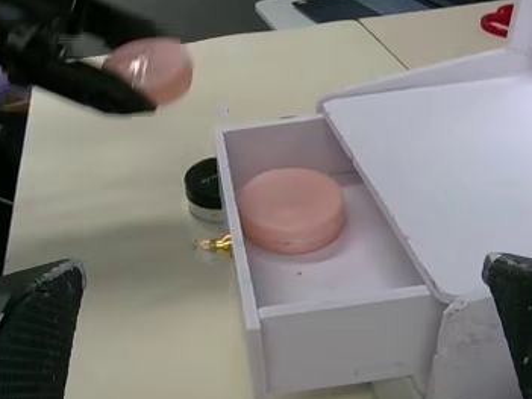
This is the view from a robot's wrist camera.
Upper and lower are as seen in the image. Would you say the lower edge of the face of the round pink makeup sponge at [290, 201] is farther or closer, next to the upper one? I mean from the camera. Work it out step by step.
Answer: Normal (right, down, forward): [-0.03, -0.76, -0.65]
Result: closer
